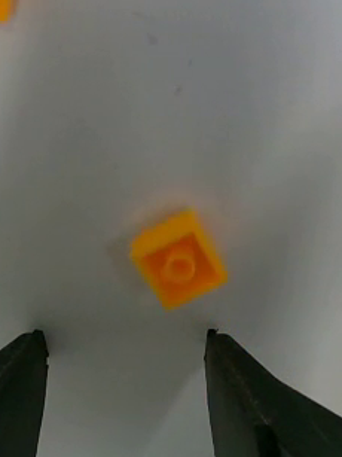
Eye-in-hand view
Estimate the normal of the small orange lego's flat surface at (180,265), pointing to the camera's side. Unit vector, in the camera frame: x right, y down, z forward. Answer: [0.07, 0.43, -0.90]
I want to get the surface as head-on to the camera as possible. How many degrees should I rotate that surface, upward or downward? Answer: turn it 29° upward
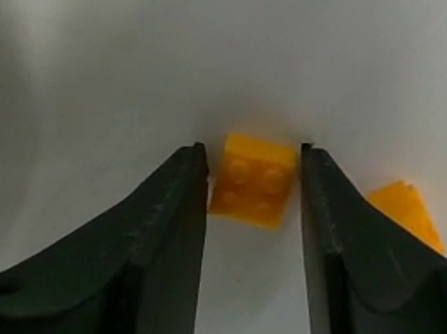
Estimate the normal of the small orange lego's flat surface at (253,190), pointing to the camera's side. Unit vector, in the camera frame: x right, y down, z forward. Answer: [-0.04, 0.50, -0.86]
